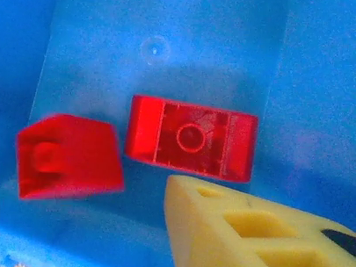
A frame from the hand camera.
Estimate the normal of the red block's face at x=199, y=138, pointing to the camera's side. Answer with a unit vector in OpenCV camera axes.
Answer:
[0.04, 0.05, -1.00]
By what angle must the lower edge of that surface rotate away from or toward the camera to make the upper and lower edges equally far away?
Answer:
turn it 3° toward the camera
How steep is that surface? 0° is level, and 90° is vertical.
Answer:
2°
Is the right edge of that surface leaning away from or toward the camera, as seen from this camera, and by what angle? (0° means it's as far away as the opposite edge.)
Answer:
6° away
